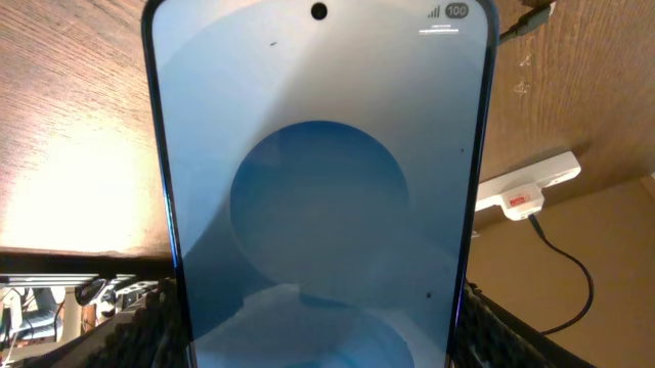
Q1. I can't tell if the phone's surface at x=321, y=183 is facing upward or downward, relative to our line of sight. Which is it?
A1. down

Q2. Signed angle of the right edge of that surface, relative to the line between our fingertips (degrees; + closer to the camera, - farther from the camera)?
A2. 0

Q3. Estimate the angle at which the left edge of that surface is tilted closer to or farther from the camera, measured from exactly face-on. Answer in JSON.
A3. {"direction": "farther", "degrees": 1}

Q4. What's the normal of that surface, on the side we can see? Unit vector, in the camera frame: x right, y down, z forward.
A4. (0.00, 0.29, -0.96)

